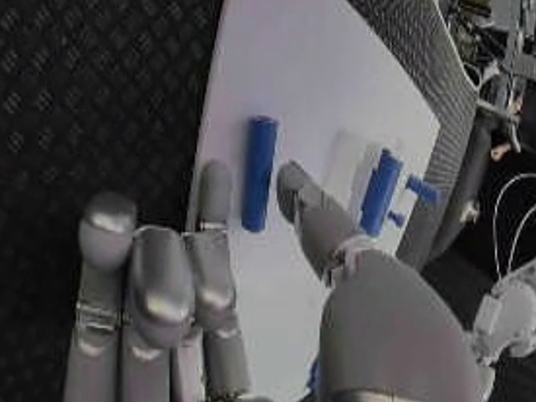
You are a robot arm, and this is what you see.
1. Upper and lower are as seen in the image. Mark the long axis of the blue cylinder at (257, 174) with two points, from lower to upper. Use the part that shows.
(252, 231) and (263, 117)
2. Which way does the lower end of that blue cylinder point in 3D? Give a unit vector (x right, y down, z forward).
[-0.13, 0.92, 0.38]
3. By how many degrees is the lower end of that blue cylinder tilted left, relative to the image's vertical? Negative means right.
6
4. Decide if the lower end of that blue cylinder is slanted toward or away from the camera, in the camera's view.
Away.
